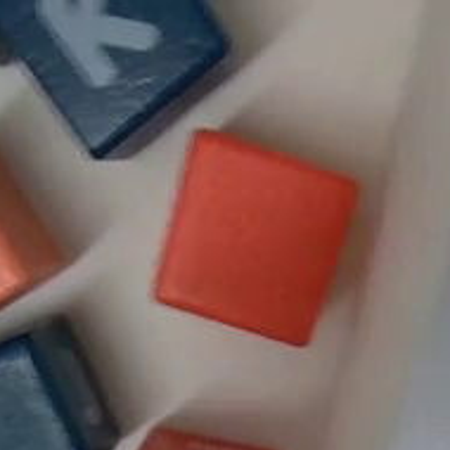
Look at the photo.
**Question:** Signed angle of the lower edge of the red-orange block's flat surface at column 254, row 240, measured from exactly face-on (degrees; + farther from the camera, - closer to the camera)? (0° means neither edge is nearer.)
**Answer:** 2

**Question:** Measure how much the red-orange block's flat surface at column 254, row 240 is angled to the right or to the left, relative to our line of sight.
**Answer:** To the left by 8°

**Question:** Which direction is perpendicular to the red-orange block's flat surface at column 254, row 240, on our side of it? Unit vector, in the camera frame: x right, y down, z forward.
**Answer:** [-0.18, 0.01, -0.98]

